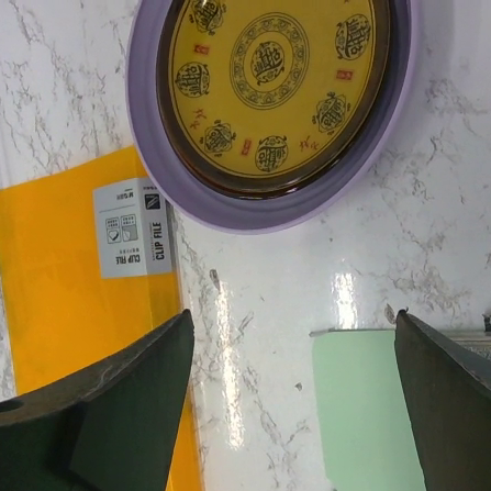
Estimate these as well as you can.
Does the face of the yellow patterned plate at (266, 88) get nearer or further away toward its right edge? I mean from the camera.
Nearer

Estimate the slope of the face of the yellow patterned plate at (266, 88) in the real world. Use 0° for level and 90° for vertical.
1 degree

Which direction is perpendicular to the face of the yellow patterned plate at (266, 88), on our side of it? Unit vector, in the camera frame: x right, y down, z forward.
[-0.57, 0.03, -0.82]

